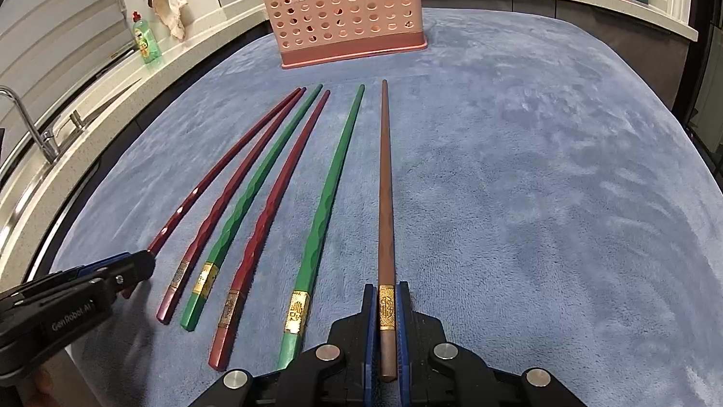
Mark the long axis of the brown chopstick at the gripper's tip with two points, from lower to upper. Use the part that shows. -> x=388, y=381 and x=384, y=80
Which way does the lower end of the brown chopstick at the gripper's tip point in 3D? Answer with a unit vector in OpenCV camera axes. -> x=-0.05, y=0.72, z=-0.70
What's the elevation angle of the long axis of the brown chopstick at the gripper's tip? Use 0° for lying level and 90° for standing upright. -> 2°
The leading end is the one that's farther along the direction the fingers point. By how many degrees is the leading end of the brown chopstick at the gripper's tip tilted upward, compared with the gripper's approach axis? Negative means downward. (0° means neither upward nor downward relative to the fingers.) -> 34
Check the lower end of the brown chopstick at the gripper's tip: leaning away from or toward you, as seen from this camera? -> toward
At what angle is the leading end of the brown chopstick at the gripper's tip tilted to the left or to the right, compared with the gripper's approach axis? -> left by 1°
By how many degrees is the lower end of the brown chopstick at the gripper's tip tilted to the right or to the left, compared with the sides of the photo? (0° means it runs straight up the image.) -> right by 1°
